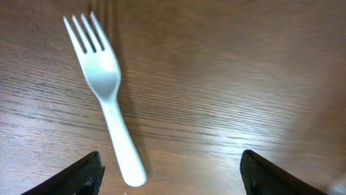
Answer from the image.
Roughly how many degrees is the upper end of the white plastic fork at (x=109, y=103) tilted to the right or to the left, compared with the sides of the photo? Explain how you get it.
Ends: upper (x=81, y=13); lower (x=137, y=187)
Result: 18 degrees to the left.
